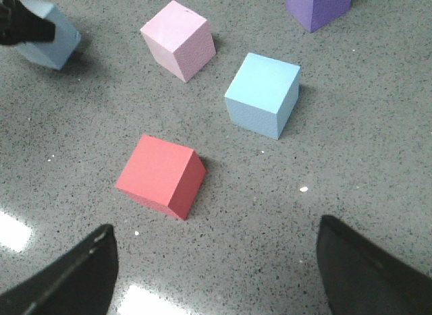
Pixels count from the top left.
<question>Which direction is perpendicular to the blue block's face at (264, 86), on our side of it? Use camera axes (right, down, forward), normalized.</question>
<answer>x=-0.19, y=-0.39, z=-0.90</answer>
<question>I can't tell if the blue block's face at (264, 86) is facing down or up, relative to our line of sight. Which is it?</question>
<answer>up</answer>
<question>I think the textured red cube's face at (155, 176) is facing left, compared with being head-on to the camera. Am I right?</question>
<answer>yes</answer>
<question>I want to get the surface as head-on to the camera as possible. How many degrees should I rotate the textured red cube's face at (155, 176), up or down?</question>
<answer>turn it 22° down</answer>
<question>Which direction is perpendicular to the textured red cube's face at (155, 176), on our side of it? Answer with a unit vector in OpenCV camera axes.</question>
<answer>x=-0.17, y=-0.40, z=-0.90</answer>
